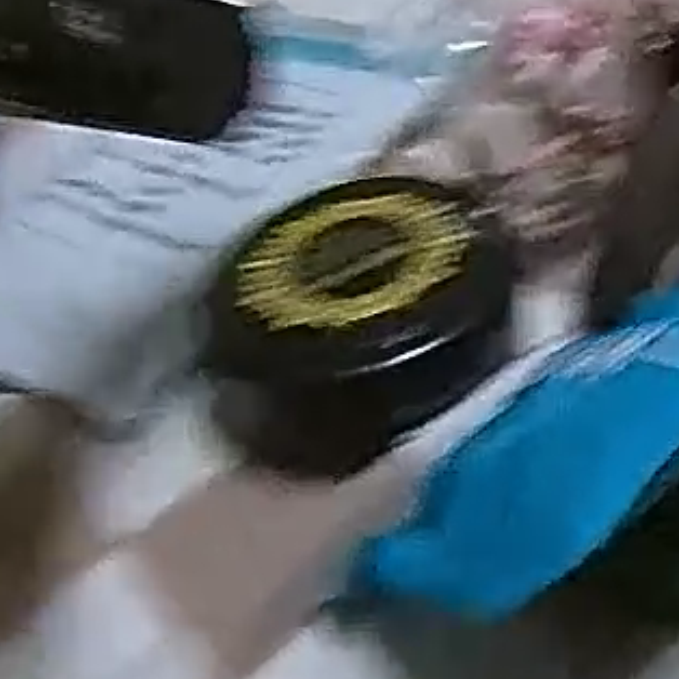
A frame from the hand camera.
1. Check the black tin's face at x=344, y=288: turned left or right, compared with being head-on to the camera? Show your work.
Normal (right, down, forward): (-0.21, -0.78, -0.58)
Result: left
